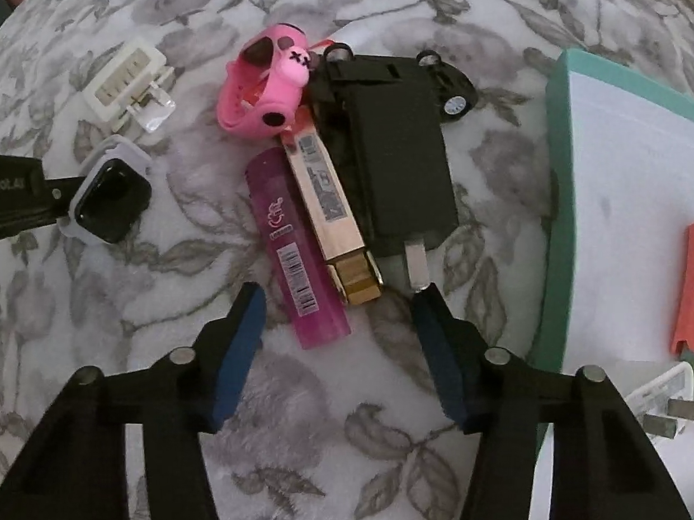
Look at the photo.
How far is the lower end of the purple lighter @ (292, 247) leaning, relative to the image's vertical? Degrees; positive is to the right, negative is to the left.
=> 19
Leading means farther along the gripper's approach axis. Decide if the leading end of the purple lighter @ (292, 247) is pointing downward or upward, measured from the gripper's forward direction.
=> upward
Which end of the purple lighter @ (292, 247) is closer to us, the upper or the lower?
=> the lower end
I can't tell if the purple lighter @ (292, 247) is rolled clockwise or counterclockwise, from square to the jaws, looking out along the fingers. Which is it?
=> counterclockwise
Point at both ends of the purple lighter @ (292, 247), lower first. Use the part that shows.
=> (327, 342) and (261, 151)
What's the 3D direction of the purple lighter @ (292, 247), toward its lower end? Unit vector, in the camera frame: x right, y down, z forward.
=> x=0.36, y=0.91, z=-0.19
